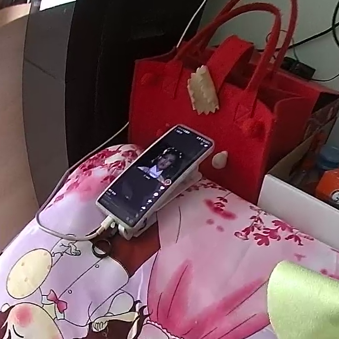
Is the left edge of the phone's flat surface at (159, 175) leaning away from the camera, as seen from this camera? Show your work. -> Normal (right, down, forward): x=-0.12, y=-0.69, z=-0.71
Result: yes
